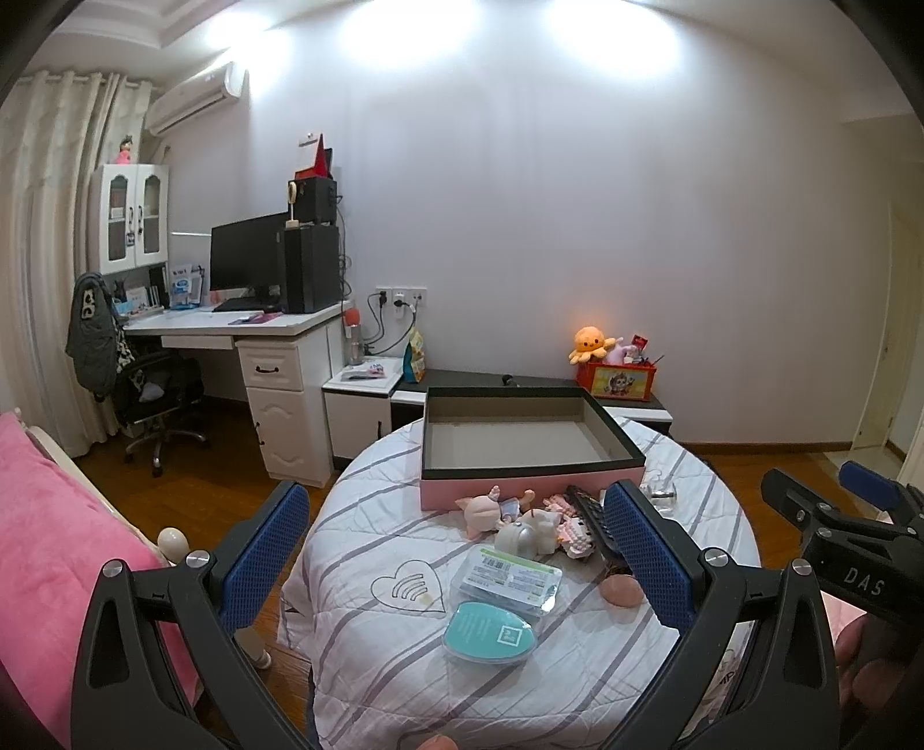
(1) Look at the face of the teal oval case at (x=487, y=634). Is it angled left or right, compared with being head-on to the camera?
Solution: Right.
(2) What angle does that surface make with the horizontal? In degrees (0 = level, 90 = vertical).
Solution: 4°.
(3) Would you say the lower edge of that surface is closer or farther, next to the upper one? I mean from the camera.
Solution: Closer.
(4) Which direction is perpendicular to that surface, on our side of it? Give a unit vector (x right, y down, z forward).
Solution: x=0.08, y=-0.91, z=-0.41
